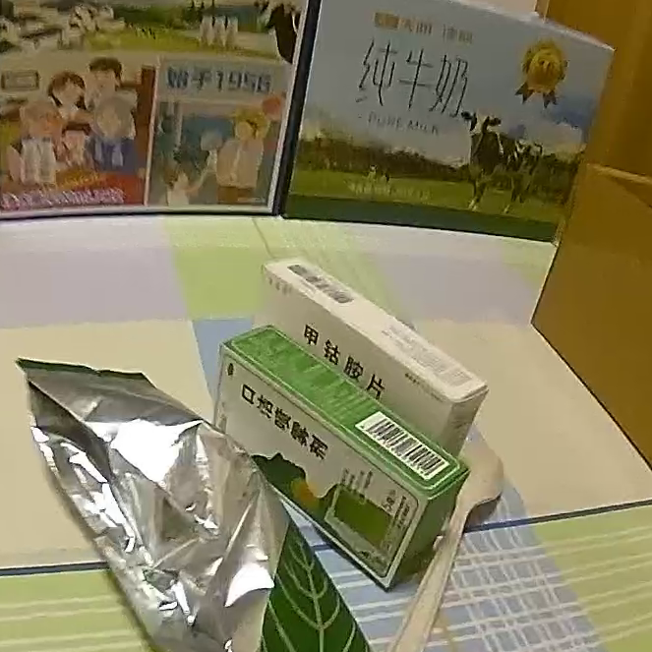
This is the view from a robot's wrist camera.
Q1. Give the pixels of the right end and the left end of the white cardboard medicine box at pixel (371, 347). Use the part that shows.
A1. (477, 429) and (262, 269)

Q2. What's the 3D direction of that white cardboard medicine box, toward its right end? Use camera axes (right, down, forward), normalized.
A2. (0.68, 0.50, -0.54)

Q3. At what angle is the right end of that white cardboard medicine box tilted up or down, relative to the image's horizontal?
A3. Down by 37 degrees

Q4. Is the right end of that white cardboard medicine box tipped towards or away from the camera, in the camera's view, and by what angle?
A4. Towards by 30 degrees

